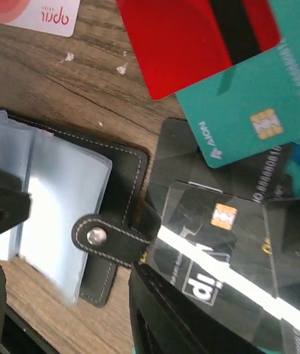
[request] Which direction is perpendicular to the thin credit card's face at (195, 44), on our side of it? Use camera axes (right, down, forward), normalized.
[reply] [-0.29, 0.17, -0.94]
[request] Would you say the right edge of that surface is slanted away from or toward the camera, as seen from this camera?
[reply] toward the camera
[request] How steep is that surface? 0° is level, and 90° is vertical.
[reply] 1 deg
